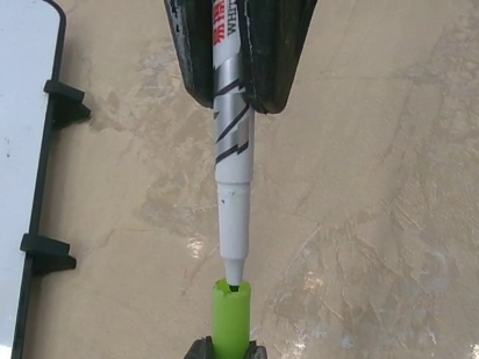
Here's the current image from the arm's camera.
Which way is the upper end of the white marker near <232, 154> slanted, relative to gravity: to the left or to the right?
Right.
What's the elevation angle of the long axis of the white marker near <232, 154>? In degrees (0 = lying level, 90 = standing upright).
53 degrees.
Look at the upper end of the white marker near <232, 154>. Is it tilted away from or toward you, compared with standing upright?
Away.
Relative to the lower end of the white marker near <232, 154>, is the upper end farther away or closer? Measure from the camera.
Closer.
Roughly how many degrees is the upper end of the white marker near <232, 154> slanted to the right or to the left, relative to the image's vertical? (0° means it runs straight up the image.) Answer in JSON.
{"direction": "left", "degrees": 2}
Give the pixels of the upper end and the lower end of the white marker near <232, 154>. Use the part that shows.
<227, 0> and <237, 286>
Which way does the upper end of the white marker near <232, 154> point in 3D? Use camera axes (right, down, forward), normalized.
x=-0.03, y=-0.96, z=-0.27
